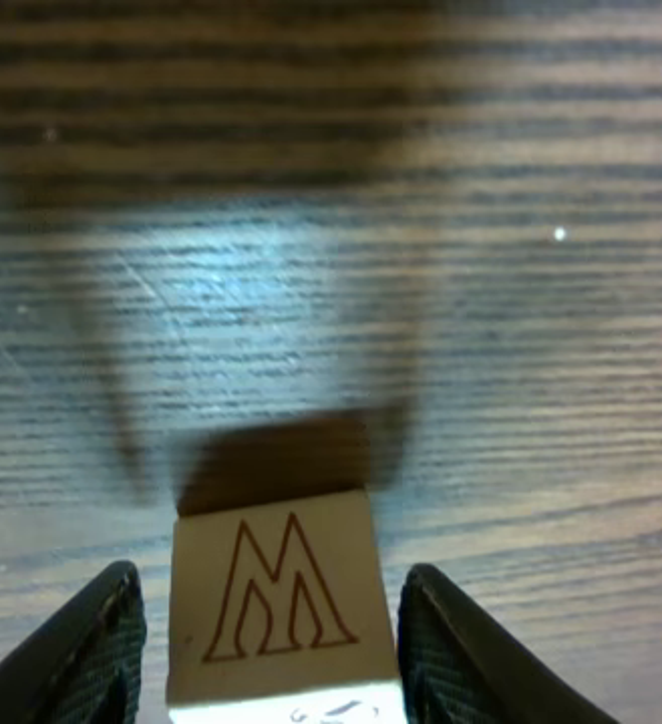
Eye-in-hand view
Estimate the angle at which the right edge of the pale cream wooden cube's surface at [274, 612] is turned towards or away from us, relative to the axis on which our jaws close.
9 degrees towards
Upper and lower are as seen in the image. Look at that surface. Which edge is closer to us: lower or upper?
lower
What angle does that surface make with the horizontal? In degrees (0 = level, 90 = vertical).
85 degrees
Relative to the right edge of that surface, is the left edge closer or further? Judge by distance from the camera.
further
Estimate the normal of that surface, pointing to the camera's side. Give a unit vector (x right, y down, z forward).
x=-0.09, y=-0.64, z=-0.77
